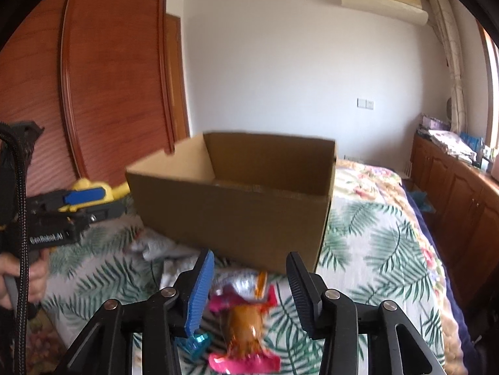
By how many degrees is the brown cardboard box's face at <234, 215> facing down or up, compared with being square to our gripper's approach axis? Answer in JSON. {"direction": "down", "degrees": 21}
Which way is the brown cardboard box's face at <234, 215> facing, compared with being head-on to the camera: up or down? down
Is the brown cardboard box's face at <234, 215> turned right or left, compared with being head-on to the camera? left
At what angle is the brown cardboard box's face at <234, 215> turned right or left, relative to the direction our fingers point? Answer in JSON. {"direction": "left", "degrees": 24}
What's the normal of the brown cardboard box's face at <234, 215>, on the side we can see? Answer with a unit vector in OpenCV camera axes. [-0.39, 0.49, -0.78]
